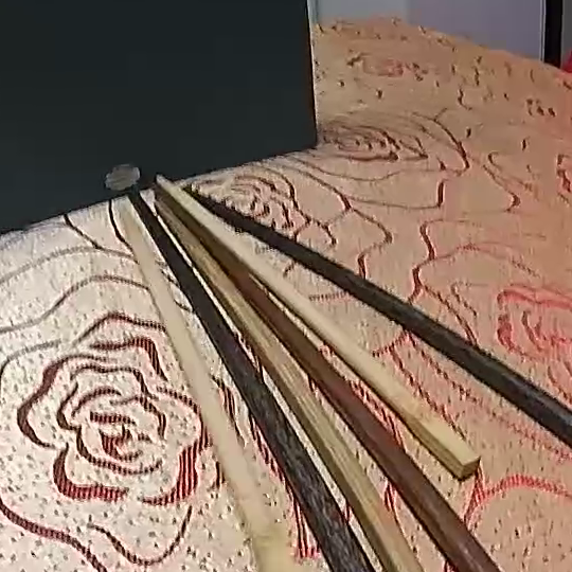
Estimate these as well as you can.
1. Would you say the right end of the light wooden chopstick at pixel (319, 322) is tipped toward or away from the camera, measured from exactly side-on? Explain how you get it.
Ends: right (472, 474); left (156, 181)
Axis, left to right (right, down, forward): (0.51, 0.45, -0.73)
Result: Toward the camera
